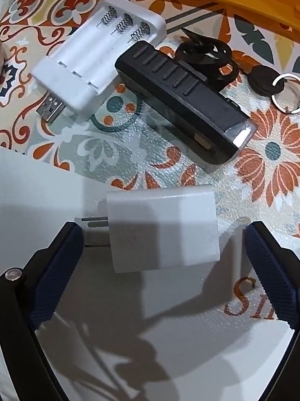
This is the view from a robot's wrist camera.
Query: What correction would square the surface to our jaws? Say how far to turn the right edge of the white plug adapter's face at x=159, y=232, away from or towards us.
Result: 0 degrees
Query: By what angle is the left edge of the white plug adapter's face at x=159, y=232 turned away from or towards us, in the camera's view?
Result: away from us by 1 degree
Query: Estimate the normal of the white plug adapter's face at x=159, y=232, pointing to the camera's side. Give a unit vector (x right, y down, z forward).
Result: [-0.06, -0.01, -1.00]
